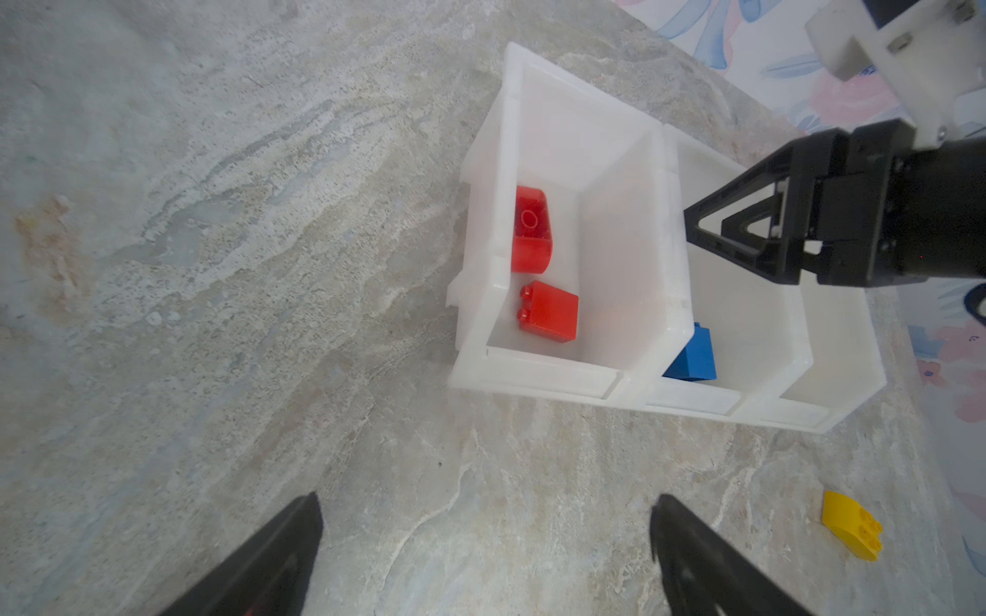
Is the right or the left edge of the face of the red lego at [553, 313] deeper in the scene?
Right
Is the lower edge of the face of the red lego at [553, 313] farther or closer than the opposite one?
Closer
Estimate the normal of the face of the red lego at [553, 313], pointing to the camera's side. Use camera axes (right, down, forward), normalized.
(0.38, -0.24, -0.89)
